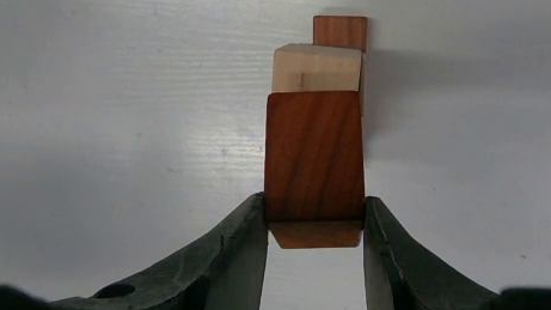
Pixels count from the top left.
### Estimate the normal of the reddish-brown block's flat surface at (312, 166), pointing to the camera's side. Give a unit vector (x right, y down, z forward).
(-0.10, -0.28, -0.95)

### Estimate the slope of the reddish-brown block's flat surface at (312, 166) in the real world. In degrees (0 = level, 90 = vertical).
34°.

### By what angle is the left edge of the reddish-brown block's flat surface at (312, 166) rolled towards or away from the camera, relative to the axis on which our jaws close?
2° towards the camera.

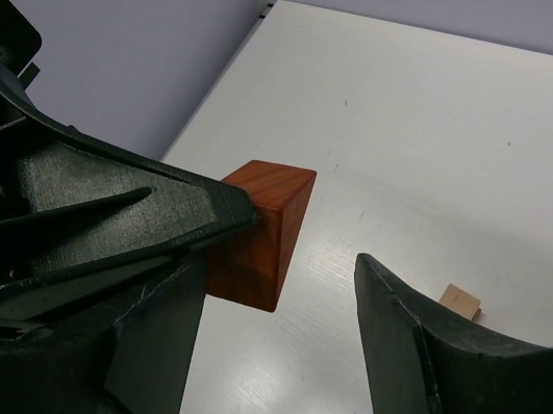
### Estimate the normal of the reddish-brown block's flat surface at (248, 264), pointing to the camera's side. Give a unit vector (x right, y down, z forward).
(-0.25, 0.32, -0.91)

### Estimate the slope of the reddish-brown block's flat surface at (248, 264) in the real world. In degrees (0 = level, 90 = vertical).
42°.

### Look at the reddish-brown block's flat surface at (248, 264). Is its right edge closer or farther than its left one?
Closer.

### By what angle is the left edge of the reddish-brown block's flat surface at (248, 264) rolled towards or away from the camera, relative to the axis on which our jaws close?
11° away from the camera.

